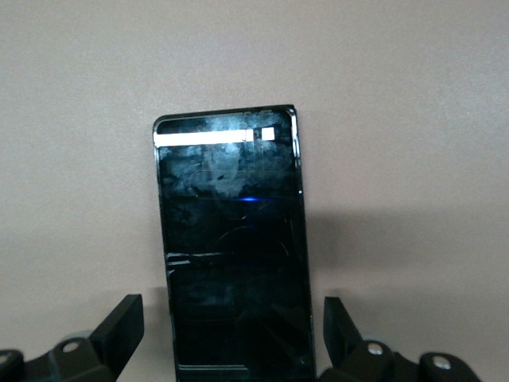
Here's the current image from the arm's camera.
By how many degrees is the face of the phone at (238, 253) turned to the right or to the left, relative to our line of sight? Left by 5°.
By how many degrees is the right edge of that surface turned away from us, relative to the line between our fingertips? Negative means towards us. -2
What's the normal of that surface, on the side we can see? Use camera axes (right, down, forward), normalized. x=-0.03, y=0.04, z=-1.00
